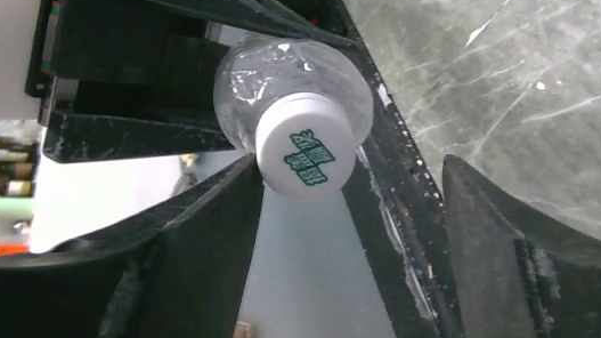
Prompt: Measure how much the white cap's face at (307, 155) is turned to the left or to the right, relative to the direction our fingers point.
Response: right by 14°

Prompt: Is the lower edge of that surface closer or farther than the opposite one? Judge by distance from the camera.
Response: farther

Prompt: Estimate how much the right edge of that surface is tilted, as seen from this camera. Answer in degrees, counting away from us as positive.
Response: 4

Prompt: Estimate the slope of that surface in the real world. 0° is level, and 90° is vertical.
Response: 66°

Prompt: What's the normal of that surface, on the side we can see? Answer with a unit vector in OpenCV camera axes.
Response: x=0.05, y=0.38, z=-0.93

